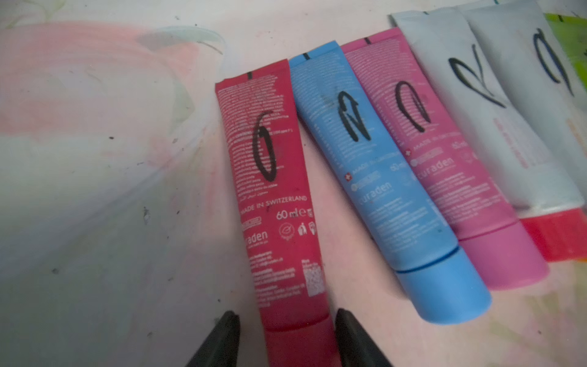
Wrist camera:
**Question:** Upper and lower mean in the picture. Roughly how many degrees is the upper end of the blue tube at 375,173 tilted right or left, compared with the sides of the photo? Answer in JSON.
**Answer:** {"direction": "left", "degrees": 31}

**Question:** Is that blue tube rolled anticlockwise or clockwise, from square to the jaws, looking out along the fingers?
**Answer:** Anticlockwise

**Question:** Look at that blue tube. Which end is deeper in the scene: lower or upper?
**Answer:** Upper

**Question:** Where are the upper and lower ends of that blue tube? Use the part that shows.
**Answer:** 300,49 and 463,322

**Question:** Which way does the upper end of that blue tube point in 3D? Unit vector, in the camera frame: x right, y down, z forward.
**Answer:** x=-0.40, y=-0.84, z=0.36

